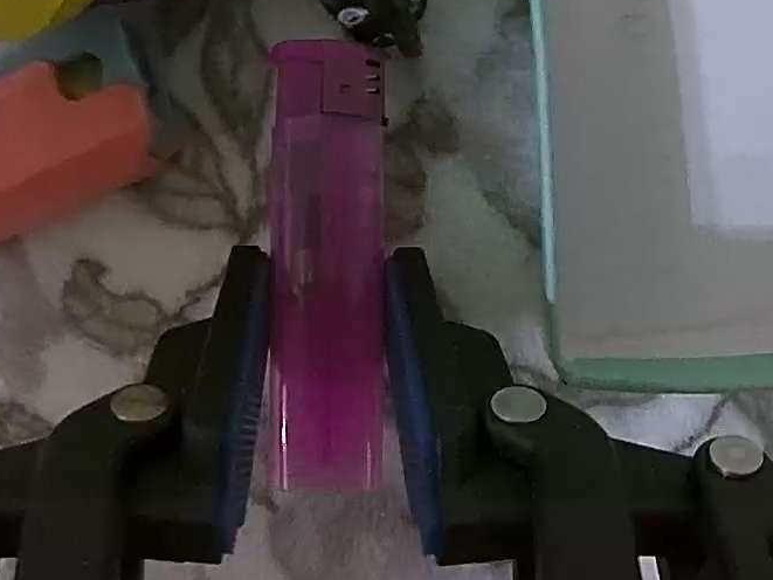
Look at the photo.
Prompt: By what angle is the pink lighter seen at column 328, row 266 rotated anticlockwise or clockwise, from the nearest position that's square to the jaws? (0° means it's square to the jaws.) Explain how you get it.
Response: Ends: upper column 330, row 40; lower column 326, row 490
Axis, lower to upper (right, down, forward): x=0.00, y=-1.00, z=-0.07
Fingers: x=-0.09, y=-0.52, z=0.85
Result: 0 deg.

